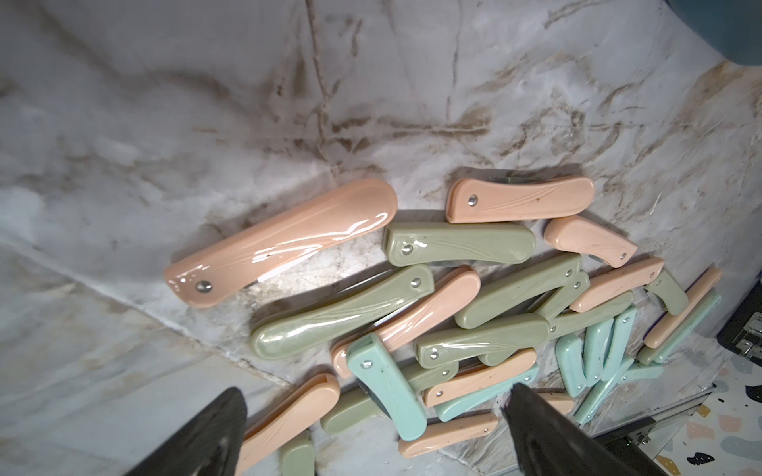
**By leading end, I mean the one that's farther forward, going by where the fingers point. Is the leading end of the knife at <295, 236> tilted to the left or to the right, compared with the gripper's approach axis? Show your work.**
Ends: right <393, 189>; left <173, 294>
Axis, left to right (right, down, forward): [0.90, -0.41, 0.14]
Fingers: [-0.02, -0.42, 0.91]
Result: right

